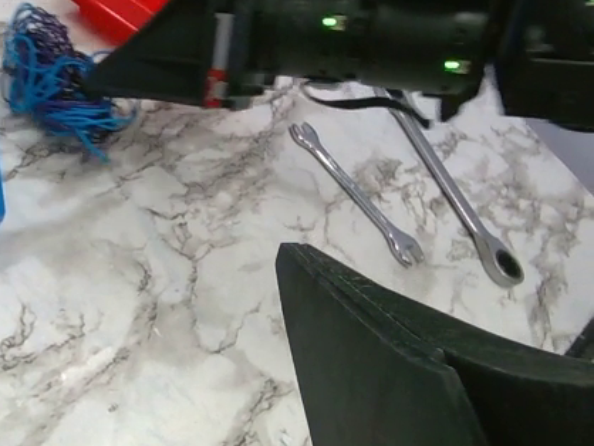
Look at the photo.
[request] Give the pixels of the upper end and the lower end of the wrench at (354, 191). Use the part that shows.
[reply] (293, 124) and (418, 263)
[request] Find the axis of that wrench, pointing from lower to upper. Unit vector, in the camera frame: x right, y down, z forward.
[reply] [-0.64, -0.77, 0.01]
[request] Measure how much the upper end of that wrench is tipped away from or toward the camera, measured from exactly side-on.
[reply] 1° toward
